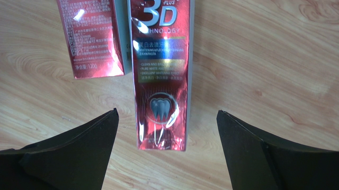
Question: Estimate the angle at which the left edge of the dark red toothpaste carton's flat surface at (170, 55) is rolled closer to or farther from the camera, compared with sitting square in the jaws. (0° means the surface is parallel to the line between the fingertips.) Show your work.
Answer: Normal (right, down, forward): (-0.06, 0.28, -0.96)
Line between the fingertips: (1.00, -0.01, 0.00)
Result: farther from the camera by 3°

